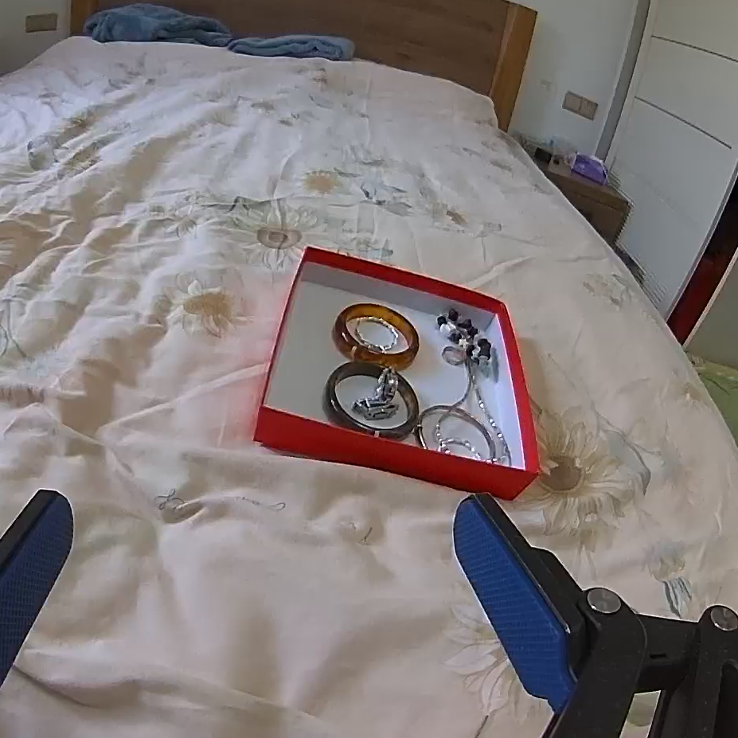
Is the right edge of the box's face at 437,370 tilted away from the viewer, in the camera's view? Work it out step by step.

Normal (right, down, forward): (0.28, -0.68, -0.68)
Result: Yes.

